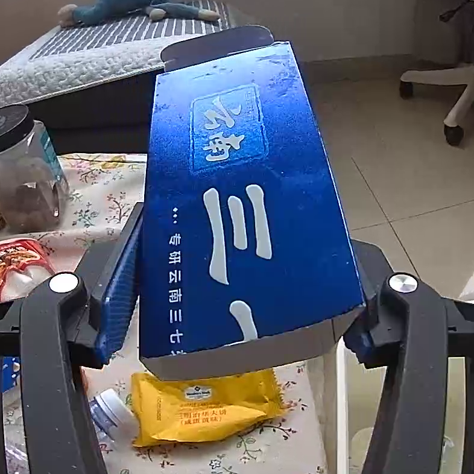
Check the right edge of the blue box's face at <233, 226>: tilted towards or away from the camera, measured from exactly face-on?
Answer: towards the camera
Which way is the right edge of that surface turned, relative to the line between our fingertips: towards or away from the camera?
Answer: towards the camera
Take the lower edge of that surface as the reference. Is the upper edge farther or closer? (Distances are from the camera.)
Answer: farther
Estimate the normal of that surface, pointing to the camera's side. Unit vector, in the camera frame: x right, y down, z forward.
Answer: x=-0.23, y=-0.41, z=-0.88
